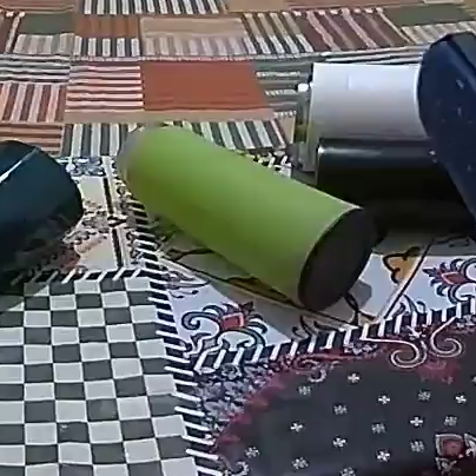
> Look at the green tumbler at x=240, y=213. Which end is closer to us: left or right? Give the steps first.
Ends: left x=125, y=143; right x=358, y=277
Axis, right to left (right, down, forward): x=-0.69, y=-0.45, z=0.57
Result: Right
